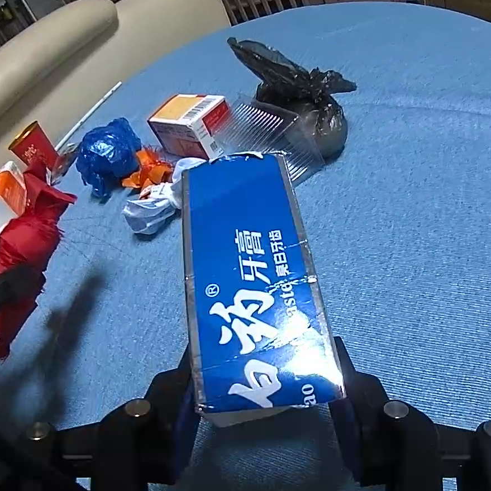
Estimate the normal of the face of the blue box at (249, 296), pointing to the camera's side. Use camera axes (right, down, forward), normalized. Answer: [-0.08, -0.49, -0.87]
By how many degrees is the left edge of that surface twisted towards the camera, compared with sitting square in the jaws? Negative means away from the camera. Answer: -3
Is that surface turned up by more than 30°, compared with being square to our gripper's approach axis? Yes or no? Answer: yes
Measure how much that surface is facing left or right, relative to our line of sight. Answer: 4° left
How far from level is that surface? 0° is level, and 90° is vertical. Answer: 20°
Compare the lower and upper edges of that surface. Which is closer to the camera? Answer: lower
